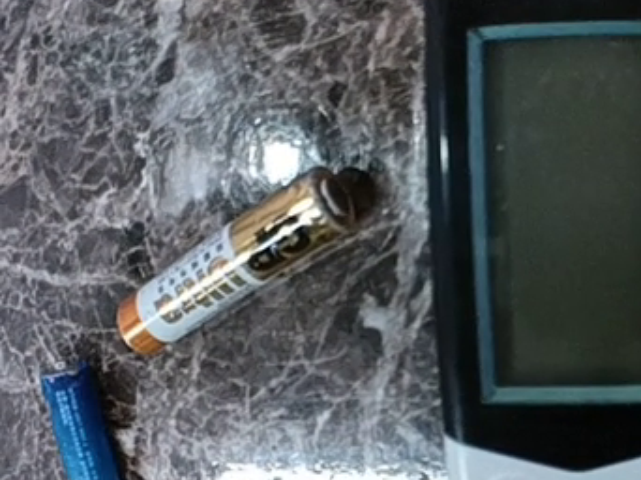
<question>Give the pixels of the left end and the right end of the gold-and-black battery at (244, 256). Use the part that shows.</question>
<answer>(125, 344) and (368, 175)</answer>
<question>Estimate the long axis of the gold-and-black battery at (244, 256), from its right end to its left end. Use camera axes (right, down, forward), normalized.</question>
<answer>x=-0.78, y=0.47, z=0.42</answer>
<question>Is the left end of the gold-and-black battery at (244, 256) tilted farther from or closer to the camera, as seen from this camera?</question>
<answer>farther</answer>
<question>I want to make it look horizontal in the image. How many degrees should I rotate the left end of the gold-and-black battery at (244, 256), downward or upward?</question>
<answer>turn it up by 35°</answer>
